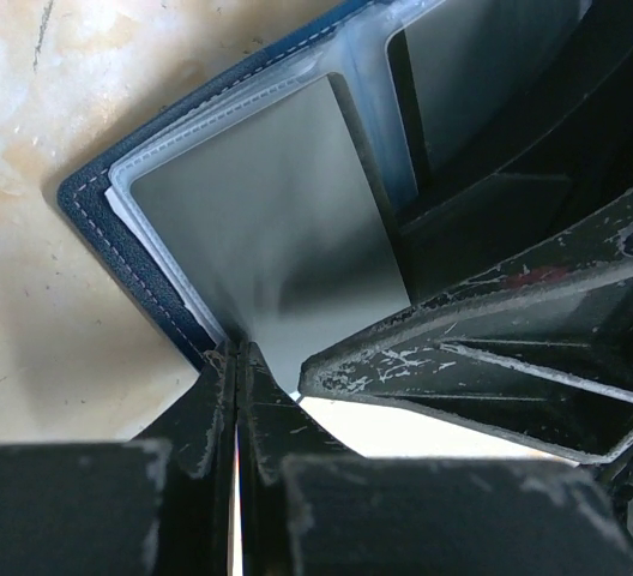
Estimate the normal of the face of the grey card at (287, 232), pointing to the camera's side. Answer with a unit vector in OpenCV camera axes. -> x=0.36, y=0.42, z=-0.83
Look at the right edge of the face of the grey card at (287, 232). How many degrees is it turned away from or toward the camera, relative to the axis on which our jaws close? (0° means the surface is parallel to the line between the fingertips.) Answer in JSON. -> {"direction": "away", "degrees": 13}
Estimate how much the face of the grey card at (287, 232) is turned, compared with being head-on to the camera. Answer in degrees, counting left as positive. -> -19
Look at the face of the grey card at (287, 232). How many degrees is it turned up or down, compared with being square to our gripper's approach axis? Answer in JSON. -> {"direction": "up", "degrees": 24}
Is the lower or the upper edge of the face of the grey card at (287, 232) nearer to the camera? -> Upper
